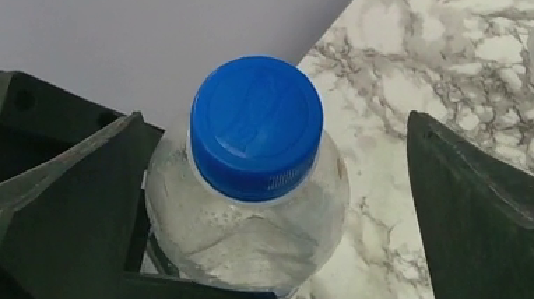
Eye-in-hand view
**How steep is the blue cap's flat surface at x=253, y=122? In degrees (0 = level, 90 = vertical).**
34°

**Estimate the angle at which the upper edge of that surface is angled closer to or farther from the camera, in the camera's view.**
farther from the camera by 17°

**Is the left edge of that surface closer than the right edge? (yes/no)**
no

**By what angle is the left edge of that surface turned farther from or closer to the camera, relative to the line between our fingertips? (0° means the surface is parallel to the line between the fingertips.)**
farther from the camera by 3°

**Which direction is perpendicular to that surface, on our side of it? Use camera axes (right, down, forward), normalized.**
[-0.12, -0.24, -0.96]

